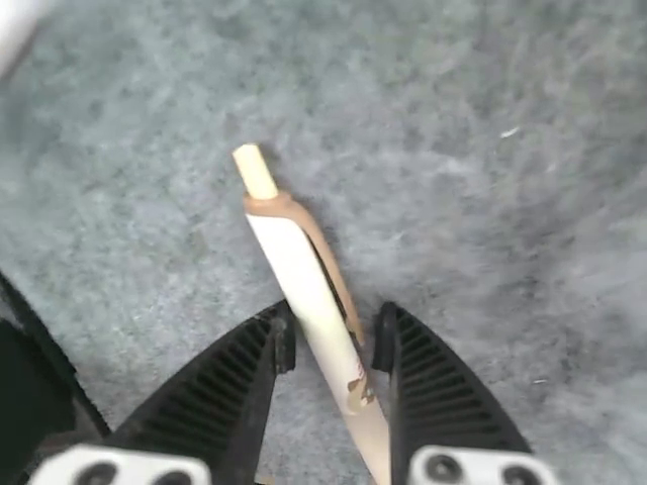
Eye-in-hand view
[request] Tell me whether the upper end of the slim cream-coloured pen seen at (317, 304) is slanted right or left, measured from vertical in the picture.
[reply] Left
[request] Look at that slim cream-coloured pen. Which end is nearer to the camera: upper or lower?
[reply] Upper
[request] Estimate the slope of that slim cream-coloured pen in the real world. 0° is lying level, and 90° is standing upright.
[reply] 2°
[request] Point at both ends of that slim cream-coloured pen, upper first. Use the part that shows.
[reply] (248, 143) and (392, 482)
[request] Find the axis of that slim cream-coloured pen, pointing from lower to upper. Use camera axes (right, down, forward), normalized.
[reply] [-0.34, -0.86, -0.39]
